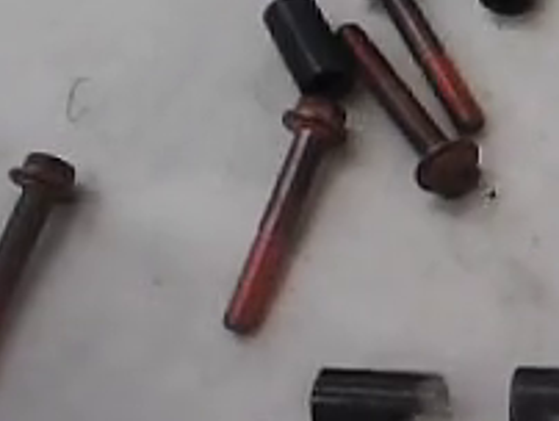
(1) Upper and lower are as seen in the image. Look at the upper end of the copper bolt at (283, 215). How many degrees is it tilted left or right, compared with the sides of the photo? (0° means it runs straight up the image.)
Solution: 21° right
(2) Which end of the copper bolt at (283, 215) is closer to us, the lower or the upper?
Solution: lower
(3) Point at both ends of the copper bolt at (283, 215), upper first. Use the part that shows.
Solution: (327, 100) and (238, 333)
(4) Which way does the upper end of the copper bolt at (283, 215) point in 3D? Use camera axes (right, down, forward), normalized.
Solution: x=0.34, y=-0.91, z=0.25
